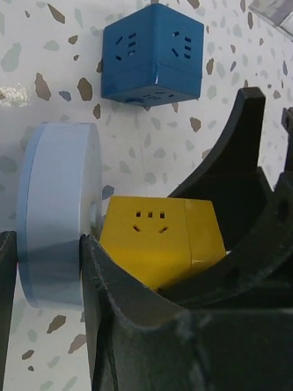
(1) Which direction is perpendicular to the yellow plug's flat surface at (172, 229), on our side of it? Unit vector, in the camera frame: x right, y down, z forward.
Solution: [0.00, -0.85, -0.52]
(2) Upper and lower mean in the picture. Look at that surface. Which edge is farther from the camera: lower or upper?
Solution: the upper edge
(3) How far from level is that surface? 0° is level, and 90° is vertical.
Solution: 73°
